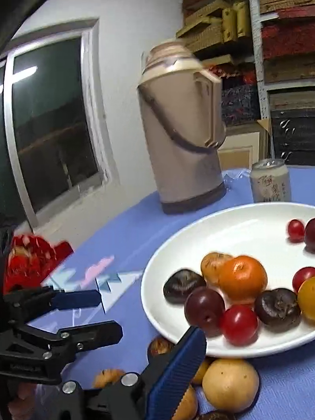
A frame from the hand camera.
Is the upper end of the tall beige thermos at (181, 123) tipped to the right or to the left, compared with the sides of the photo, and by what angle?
4° left.
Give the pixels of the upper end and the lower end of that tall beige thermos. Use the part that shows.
(180, 38) and (193, 210)
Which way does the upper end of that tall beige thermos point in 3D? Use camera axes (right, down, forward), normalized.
[-0.25, -0.93, -0.28]
